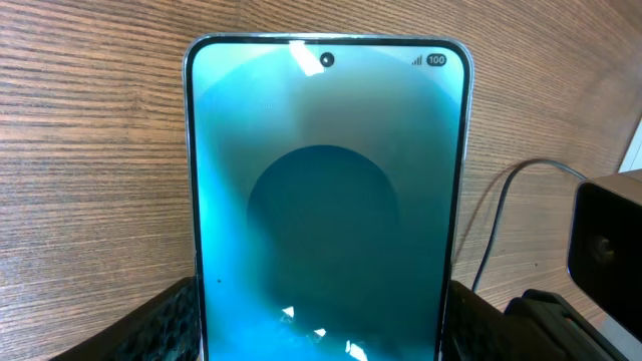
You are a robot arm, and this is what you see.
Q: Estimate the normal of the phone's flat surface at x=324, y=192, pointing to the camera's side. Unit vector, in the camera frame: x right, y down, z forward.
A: (0.02, 0.24, -0.97)
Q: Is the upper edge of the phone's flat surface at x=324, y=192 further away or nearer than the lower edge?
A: nearer
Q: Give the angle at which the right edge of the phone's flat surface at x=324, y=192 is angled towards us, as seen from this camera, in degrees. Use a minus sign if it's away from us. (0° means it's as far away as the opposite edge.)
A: -2
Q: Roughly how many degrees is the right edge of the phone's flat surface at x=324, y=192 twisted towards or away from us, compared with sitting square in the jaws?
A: 1 degree away
